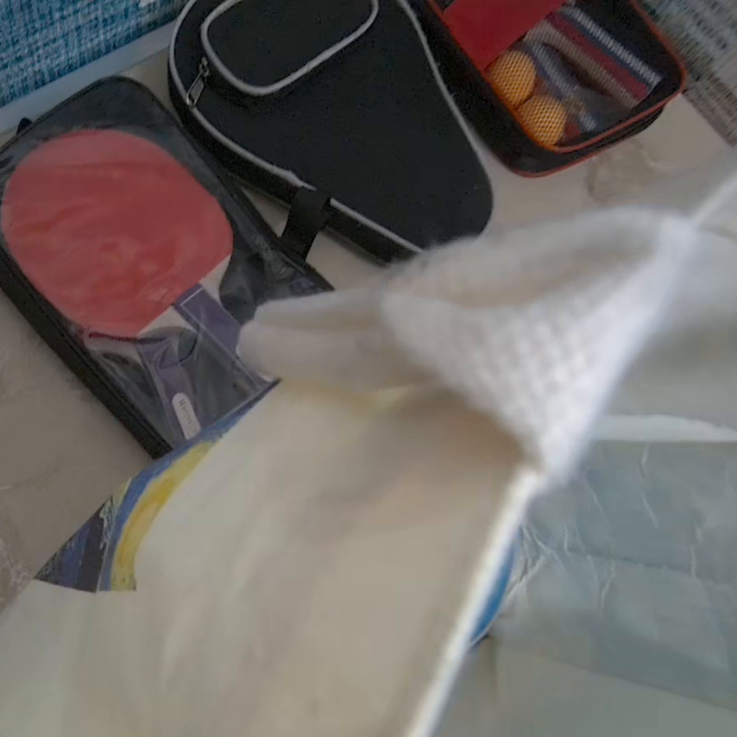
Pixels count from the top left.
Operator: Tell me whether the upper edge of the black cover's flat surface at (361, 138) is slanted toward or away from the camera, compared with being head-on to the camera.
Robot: Away from the camera
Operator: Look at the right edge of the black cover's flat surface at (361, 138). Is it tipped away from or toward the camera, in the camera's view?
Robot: Away from the camera
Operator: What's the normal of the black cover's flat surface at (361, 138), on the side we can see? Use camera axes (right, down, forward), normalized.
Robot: x=0.34, y=-0.39, z=-0.86
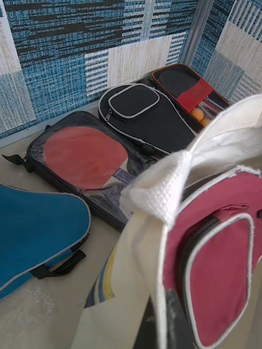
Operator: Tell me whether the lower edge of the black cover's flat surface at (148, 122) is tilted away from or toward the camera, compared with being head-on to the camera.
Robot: Toward the camera
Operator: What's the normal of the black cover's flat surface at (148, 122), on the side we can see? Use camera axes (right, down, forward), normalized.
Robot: x=0.13, y=-0.50, z=-0.85
